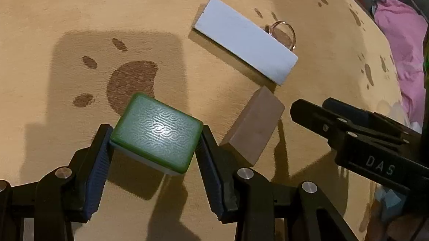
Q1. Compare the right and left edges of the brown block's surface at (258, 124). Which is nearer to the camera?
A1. left

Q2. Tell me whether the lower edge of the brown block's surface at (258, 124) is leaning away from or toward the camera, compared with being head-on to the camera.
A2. toward

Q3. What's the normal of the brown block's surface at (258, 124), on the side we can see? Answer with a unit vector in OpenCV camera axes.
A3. (0.47, -0.24, -0.85)

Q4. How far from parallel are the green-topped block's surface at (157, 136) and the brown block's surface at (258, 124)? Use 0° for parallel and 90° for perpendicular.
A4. 6°

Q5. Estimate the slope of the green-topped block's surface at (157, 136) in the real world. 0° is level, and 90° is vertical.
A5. 8°

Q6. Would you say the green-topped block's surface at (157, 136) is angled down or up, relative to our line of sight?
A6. up

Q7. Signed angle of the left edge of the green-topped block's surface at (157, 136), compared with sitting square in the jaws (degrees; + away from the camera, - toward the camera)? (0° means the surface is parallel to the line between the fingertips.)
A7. -8

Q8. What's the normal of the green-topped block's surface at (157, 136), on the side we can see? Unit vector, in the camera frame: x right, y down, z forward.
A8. (0.39, -0.31, -0.87)

